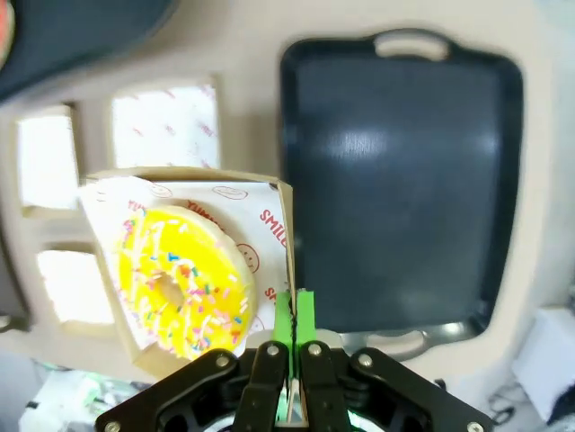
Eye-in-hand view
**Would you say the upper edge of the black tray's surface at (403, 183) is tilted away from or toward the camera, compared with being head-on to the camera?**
Toward.

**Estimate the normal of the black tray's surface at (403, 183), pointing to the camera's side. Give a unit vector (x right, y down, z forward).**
[-0.03, 0.31, -0.95]

